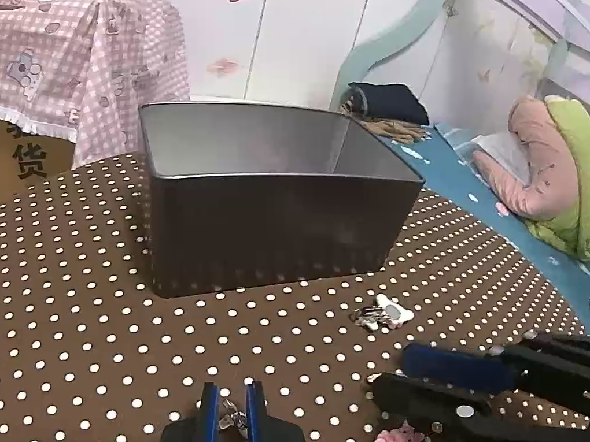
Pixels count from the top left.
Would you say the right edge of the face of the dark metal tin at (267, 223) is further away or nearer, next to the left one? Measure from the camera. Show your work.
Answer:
Normal (right, down, forward): (0.38, 0.61, -0.69)
Result: Further away.
